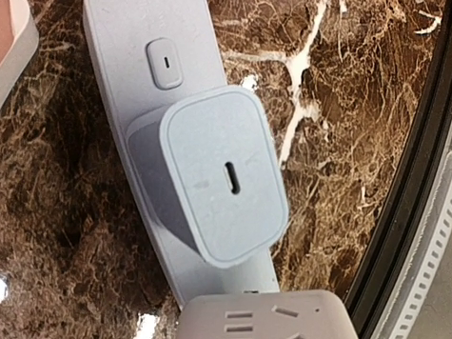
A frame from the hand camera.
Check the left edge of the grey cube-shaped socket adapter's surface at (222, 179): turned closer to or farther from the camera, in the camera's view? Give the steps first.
Normal (right, down, forward): (0.45, 0.06, -0.89)
Result: closer
